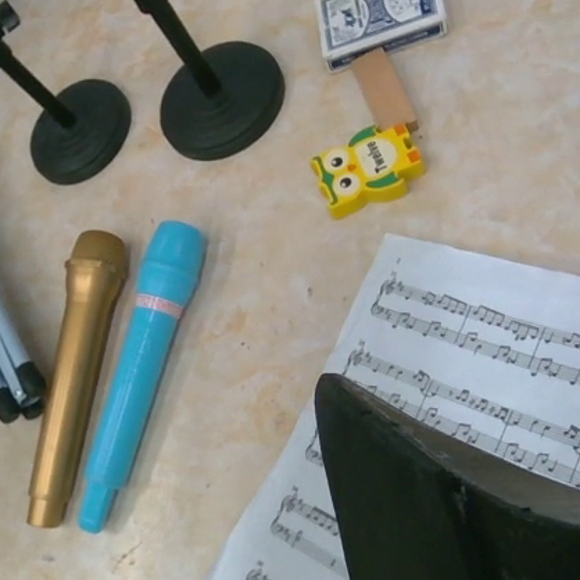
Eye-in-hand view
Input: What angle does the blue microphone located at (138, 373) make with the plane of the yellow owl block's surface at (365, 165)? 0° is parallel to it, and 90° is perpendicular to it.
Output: 4 degrees
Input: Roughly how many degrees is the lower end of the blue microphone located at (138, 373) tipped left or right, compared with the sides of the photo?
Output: left by 17 degrees
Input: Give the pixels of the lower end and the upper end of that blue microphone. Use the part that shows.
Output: (88, 531) and (184, 223)
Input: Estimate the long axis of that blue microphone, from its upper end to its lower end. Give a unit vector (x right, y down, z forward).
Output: [-0.27, 0.95, -0.18]
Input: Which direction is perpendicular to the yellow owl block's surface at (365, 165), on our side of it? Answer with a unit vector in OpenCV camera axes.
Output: [-0.29, -0.33, -0.90]
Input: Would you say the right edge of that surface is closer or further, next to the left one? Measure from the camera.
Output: closer
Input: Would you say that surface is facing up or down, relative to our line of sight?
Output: up
